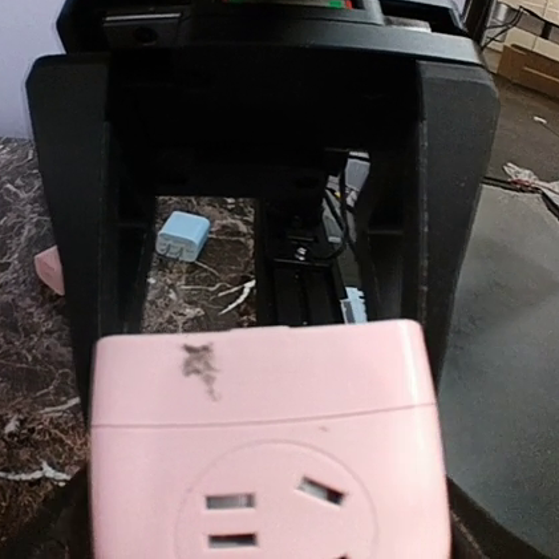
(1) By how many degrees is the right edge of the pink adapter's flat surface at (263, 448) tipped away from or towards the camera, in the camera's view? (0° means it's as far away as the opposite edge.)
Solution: Away by 2 deg
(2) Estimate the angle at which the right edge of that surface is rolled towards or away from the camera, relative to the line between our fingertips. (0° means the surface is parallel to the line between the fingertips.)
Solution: Away by 2 deg
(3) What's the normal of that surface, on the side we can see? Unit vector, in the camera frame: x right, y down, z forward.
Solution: (0.06, -0.41, -0.91)
